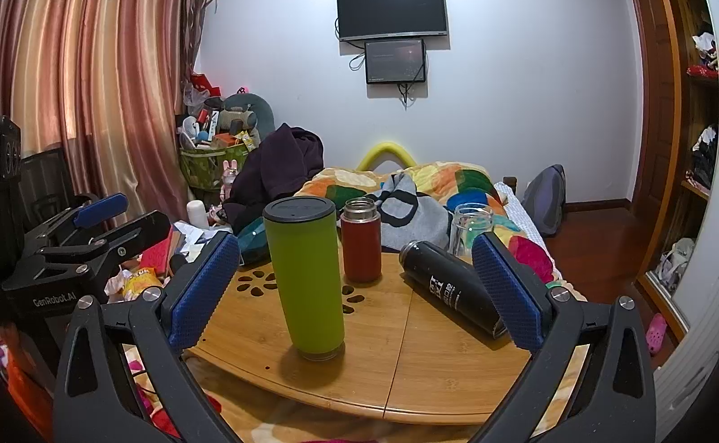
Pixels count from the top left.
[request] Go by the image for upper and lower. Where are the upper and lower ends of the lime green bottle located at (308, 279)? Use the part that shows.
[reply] (295, 196) and (325, 359)
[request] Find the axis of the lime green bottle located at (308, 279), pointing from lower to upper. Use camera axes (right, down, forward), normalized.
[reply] (-0.07, -0.92, -0.40)
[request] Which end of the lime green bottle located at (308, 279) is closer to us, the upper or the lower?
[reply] Upper
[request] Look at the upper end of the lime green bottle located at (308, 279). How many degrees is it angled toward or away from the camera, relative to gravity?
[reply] 0 deg
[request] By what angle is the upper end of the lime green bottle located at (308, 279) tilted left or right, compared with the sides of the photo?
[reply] 10 deg left
